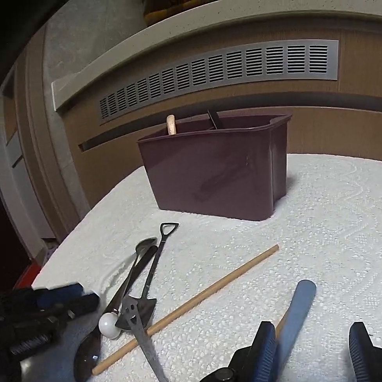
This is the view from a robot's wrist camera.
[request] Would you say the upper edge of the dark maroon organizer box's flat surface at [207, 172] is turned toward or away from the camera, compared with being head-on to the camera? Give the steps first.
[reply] Normal (right, down, forward): x=-0.58, y=0.49, z=-0.66
Result: Toward
